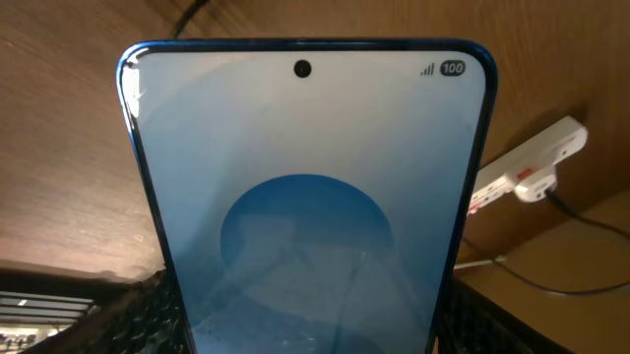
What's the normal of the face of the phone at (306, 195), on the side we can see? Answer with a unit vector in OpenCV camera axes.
(-0.03, 0.42, -0.91)

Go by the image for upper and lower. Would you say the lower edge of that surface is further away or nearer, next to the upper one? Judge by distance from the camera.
Further away

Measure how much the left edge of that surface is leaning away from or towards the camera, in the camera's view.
4 degrees away from the camera

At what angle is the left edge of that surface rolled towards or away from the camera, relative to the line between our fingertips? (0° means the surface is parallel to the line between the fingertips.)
2 degrees away from the camera

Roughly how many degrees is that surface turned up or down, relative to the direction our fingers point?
1 degree up

